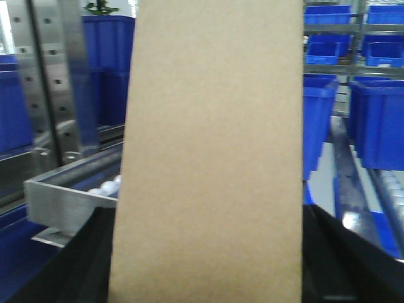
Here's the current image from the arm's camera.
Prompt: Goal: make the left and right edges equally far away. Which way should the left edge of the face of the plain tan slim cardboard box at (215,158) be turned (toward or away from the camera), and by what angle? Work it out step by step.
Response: Normal (right, down, forward): [-0.05, -0.04, -1.00]
Result: 0 degrees.

